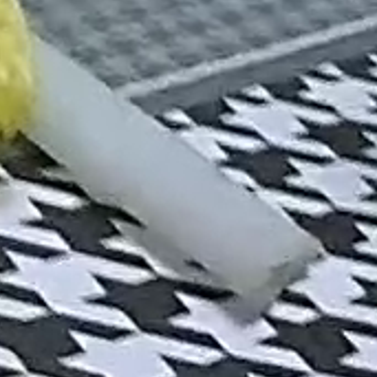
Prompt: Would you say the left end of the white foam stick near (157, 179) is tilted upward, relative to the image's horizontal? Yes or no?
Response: yes

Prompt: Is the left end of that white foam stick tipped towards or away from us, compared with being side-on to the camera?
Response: away

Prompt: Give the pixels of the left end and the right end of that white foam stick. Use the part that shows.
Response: (13, 70) and (299, 287)

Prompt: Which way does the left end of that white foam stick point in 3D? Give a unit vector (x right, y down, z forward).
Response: [-0.74, -0.55, 0.38]

